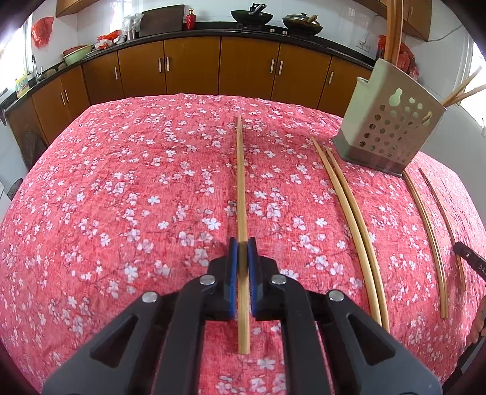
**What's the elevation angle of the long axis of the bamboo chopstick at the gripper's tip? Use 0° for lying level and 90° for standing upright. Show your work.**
Ends: upper [239, 114]; lower [245, 354]
Axis, lower to upper (right, down, forward): (-0.02, -0.77, 0.64)
Up: (0.10, -0.62, -0.78)
Result: 1 degree.

